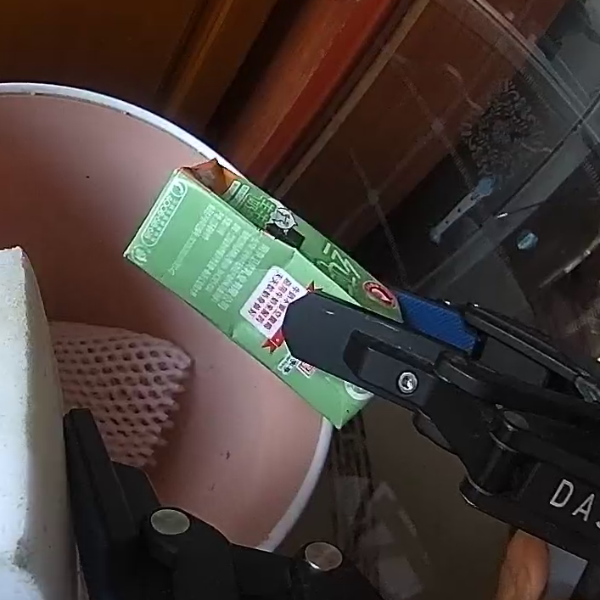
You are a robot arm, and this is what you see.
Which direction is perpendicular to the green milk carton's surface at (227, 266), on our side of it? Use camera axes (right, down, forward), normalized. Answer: x=-0.03, y=0.35, z=-0.94
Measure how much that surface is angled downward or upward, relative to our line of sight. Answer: 17 degrees downward
